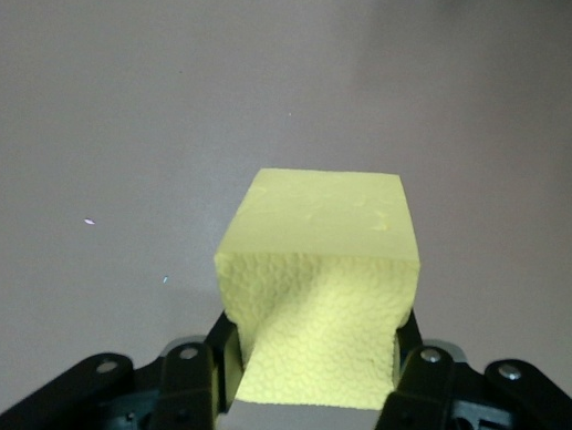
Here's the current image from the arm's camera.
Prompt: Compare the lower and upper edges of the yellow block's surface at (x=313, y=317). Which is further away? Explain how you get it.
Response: Normal (right, down, forward): [-0.15, 0.45, -0.88]
Result: lower

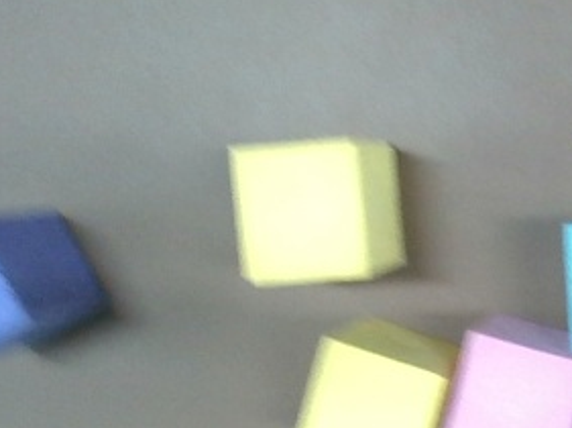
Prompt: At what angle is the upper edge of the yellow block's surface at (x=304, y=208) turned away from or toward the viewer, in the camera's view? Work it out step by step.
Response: Normal (right, down, forward): [-0.40, 0.05, -0.92]
Result: 3° toward

